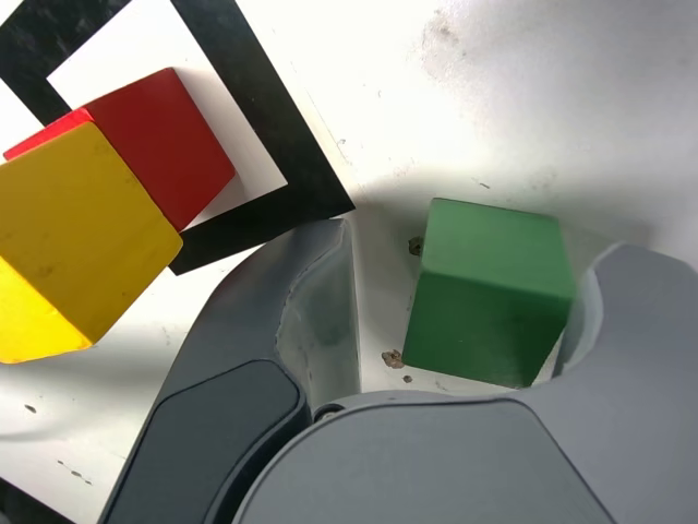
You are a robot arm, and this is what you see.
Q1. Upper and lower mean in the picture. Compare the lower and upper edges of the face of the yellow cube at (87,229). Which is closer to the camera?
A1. The lower edge.

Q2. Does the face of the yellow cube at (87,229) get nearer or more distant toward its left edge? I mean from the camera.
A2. Nearer.

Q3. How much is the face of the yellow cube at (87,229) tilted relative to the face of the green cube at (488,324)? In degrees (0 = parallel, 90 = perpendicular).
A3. 90°.

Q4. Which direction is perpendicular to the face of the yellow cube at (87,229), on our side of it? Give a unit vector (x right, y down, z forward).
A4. [0.88, -0.20, -0.42]

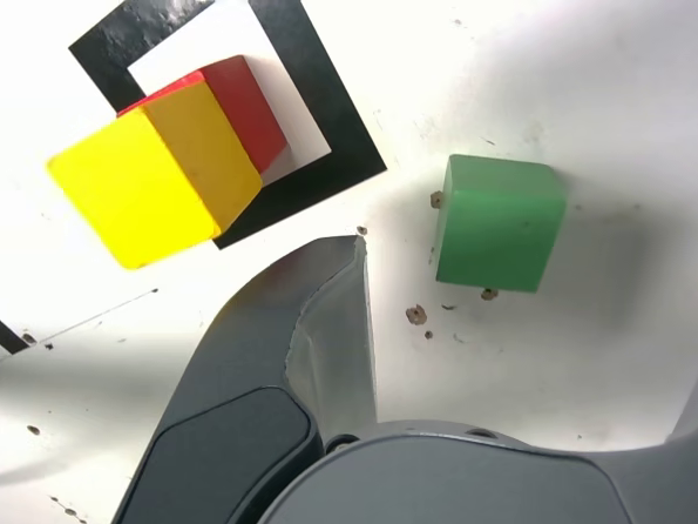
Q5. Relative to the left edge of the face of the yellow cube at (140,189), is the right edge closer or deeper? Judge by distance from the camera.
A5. Closer.

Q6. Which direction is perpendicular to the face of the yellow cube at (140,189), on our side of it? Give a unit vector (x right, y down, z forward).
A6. [-0.14, 0.49, -0.86]

